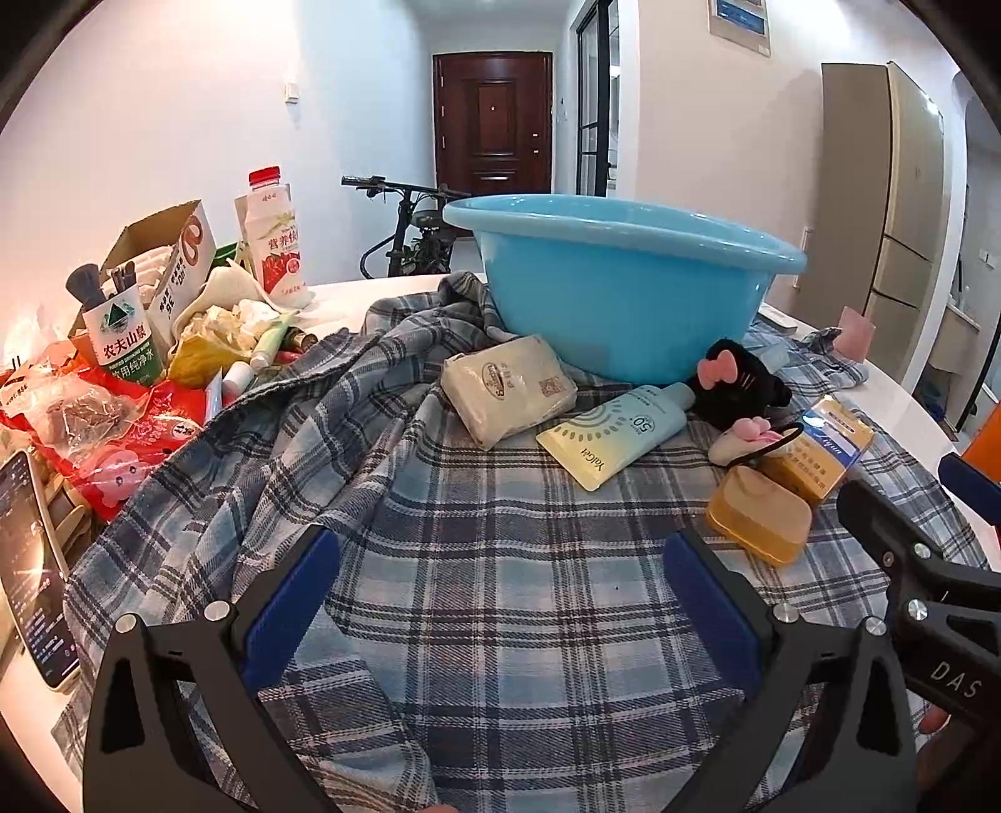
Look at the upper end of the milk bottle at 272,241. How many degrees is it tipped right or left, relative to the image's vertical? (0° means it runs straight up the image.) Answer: left by 12 degrees
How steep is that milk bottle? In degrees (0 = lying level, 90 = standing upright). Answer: 86 degrees
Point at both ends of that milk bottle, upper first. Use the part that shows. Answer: 260,170 and 289,311
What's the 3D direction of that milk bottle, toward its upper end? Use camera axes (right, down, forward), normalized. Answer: x=-0.06, y=-0.83, z=-0.56
